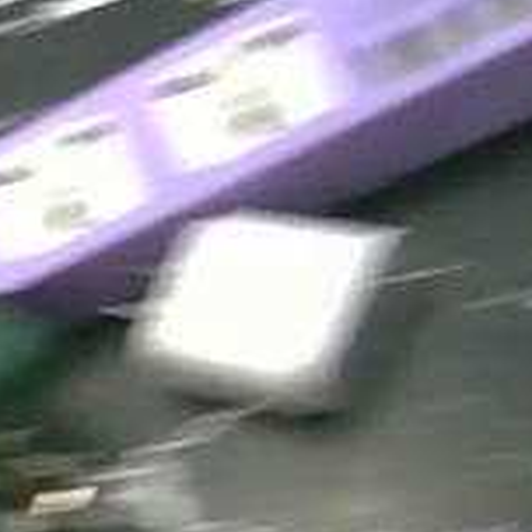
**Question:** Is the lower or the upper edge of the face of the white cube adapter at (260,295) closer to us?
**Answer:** Lower

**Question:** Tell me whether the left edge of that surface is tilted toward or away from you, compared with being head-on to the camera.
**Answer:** Away

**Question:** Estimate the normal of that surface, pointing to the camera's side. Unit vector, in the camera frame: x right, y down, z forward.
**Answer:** x=-0.20, y=-0.44, z=-0.87

